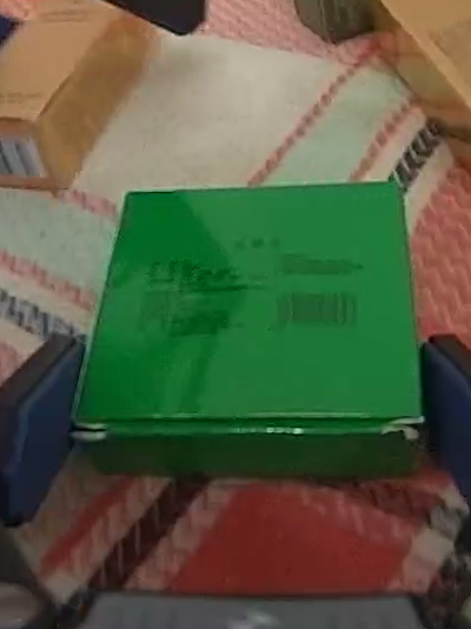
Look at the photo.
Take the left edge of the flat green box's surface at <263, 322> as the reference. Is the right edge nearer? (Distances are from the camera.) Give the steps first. Normal (right, down, forward): (-0.14, -0.64, -0.75)
Result: yep
